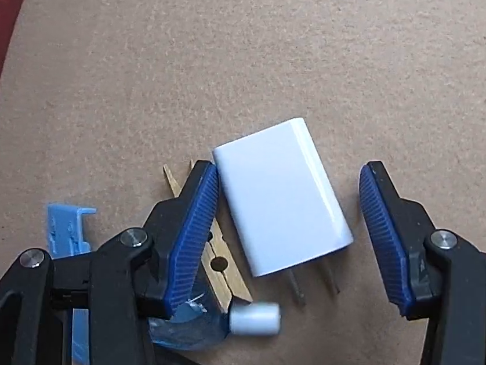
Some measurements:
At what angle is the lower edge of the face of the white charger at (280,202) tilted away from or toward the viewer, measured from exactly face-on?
Toward by 3 degrees.
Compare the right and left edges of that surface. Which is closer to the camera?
Right.
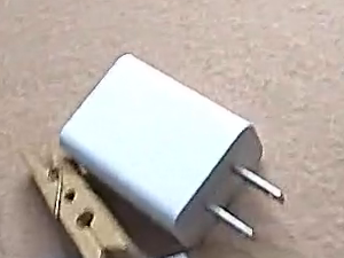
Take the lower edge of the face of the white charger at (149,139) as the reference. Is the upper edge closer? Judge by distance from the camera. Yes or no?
No.
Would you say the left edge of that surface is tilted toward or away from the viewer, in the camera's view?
Away.
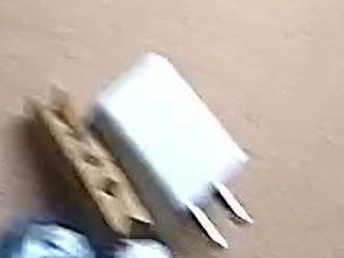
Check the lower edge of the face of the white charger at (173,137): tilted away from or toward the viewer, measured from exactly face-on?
Toward.
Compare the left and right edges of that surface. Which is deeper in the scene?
Right.
